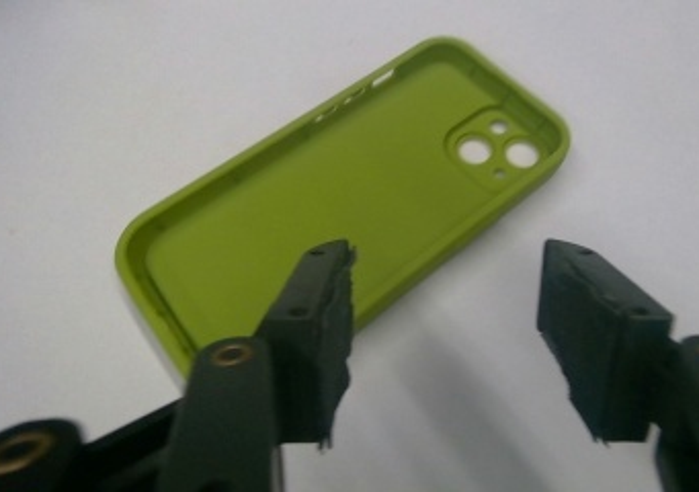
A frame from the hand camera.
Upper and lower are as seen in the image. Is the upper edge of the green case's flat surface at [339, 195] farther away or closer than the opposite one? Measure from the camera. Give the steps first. Normal (right, down, forward): (-0.12, -0.41, -0.90)
Result: Farther away.
